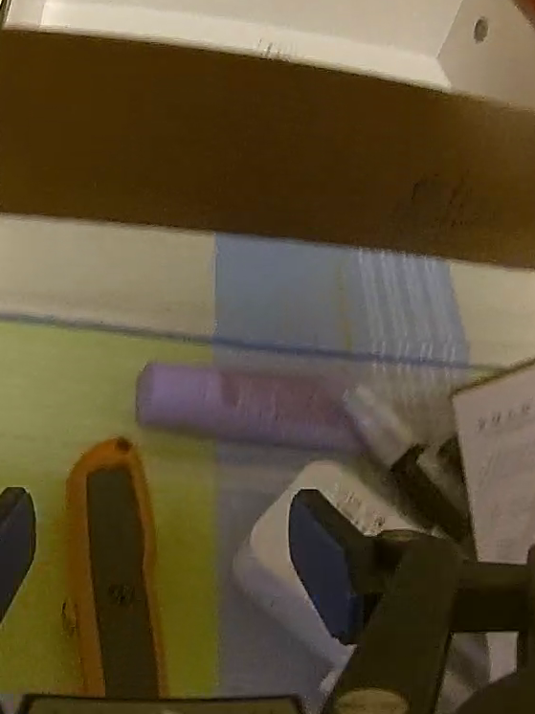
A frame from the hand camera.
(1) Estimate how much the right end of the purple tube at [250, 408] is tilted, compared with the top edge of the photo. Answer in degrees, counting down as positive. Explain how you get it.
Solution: Ends: right [364, 423]; left [136, 392]
Result: 8
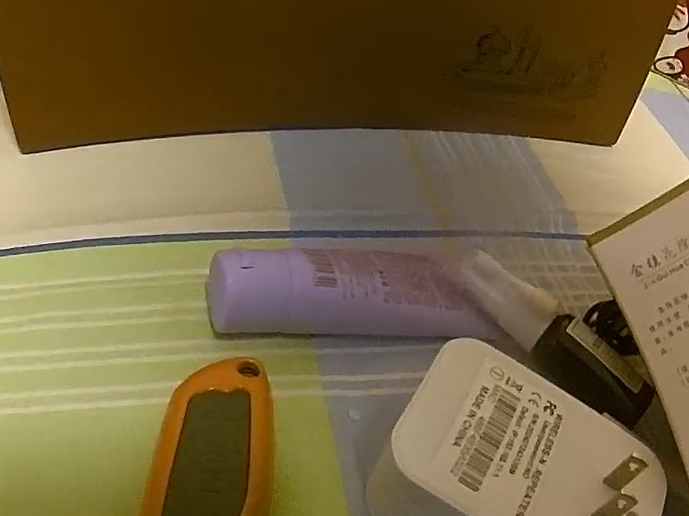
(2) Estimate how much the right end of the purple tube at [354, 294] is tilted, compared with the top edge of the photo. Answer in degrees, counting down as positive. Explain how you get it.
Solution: Ends: right [500, 304]; left [207, 290]
Result: 3
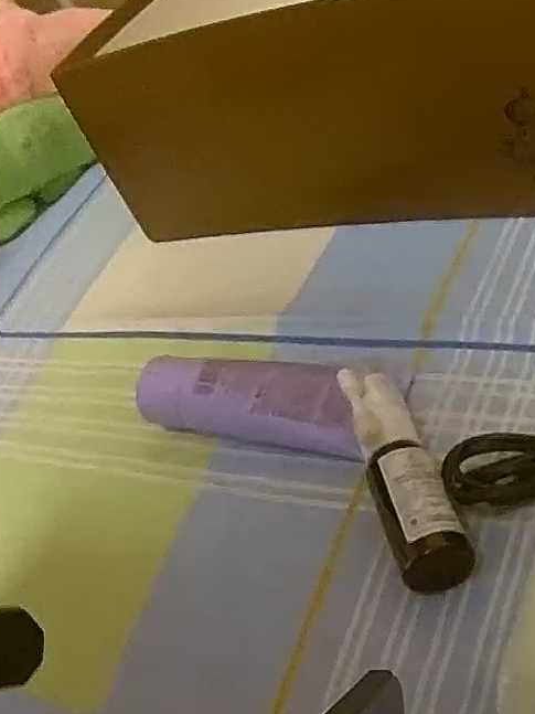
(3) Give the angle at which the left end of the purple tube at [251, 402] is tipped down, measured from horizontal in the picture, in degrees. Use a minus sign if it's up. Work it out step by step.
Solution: Ends: left [136, 387]; right [367, 419]
Result: -8
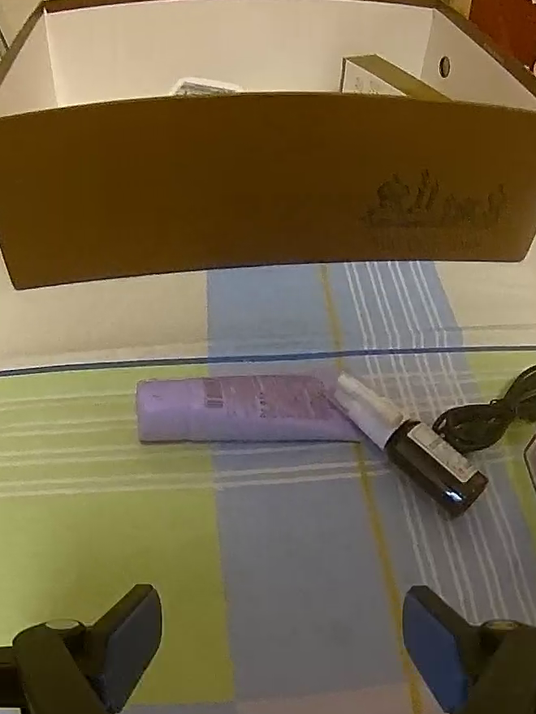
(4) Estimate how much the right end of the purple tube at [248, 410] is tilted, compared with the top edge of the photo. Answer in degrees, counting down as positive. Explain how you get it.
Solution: Ends: right [361, 408]; left [136, 413]
Result: -1
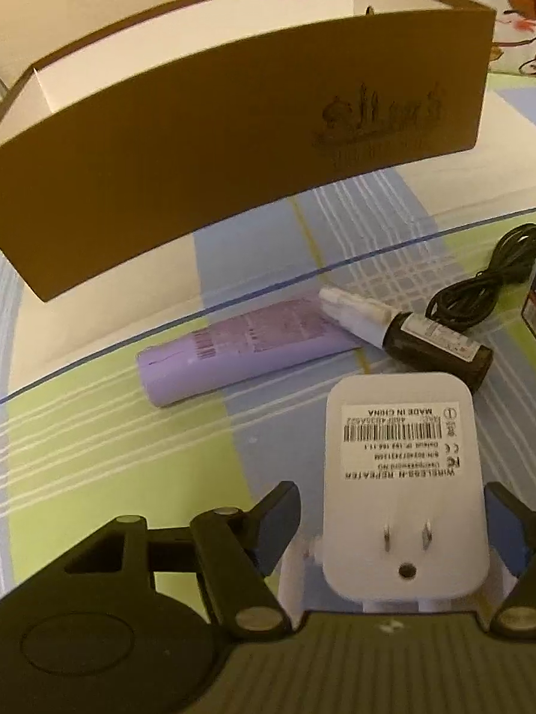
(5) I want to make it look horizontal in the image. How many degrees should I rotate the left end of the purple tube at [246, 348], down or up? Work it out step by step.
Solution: Ends: left [142, 384]; right [353, 315]
Result: turn it up by 18 degrees
